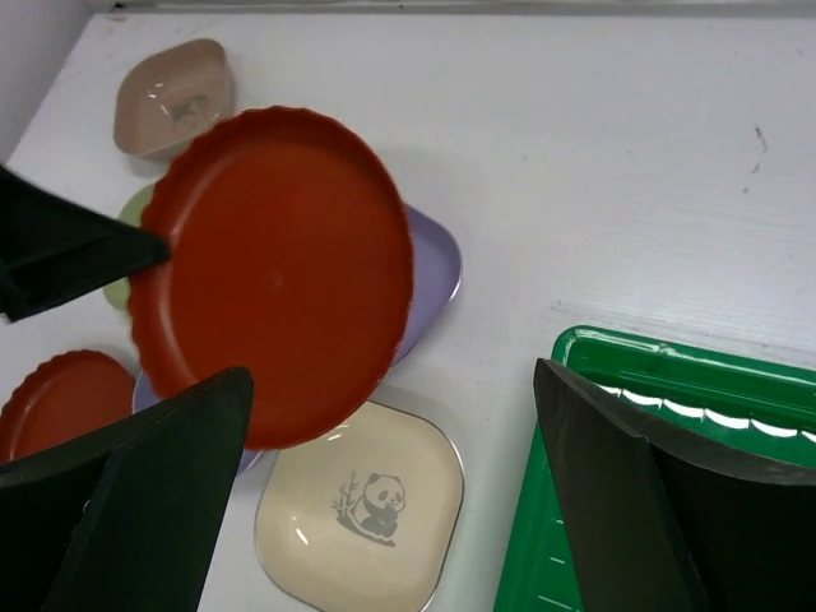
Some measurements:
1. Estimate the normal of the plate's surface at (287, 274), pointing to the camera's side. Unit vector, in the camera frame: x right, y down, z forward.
[-0.47, -0.12, -0.88]
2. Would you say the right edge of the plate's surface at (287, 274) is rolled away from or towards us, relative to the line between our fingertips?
towards
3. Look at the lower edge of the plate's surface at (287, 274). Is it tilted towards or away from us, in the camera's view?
towards
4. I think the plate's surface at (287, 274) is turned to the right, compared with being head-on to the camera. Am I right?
no
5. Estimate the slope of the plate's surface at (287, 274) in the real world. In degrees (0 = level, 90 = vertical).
17 degrees
